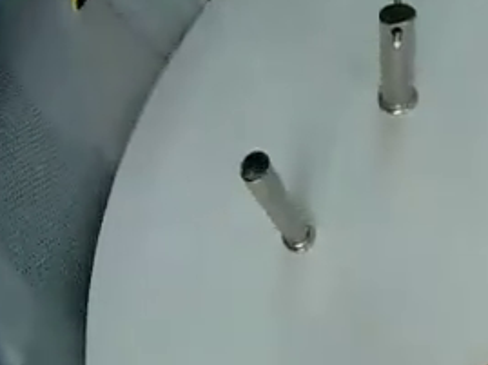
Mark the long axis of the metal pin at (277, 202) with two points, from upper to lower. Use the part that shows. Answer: (246, 155) and (310, 247)
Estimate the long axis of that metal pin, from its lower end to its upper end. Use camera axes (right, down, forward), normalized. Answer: (-0.40, -0.50, -0.77)
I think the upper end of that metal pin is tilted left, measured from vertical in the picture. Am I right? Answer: yep
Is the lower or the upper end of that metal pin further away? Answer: lower
